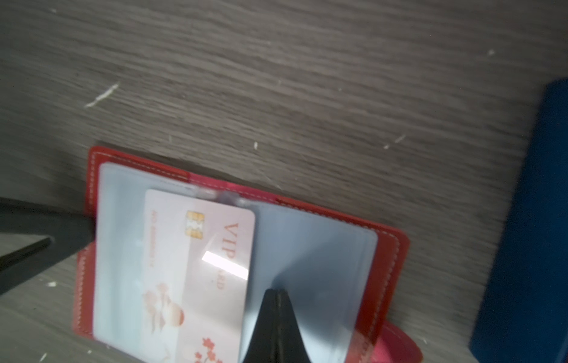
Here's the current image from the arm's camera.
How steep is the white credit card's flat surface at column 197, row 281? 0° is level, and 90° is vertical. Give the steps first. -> Normal (right, down, forward): (-0.15, 0.12, -0.98)
Up: (-0.15, 0.15, -0.98)
Result: 2 degrees.
